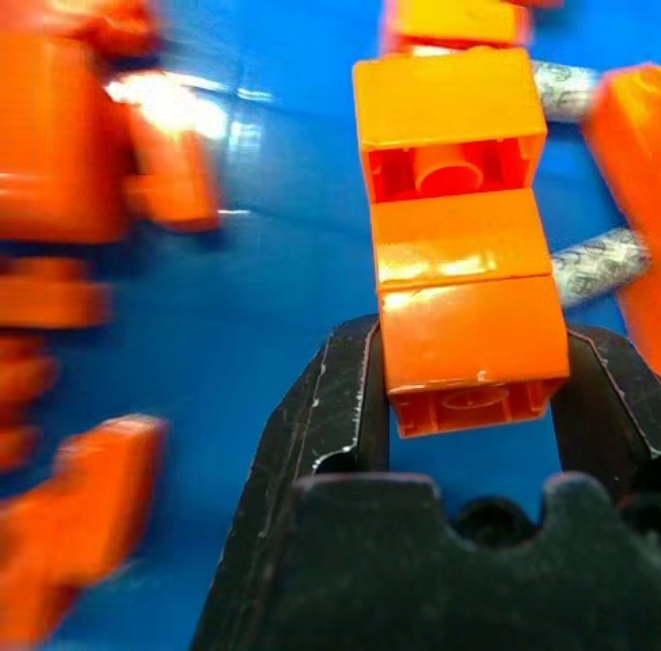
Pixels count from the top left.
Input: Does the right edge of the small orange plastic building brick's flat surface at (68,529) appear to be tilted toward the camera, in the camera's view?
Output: yes
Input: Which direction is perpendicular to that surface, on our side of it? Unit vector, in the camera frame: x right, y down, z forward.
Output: [-0.12, -0.03, -0.99]
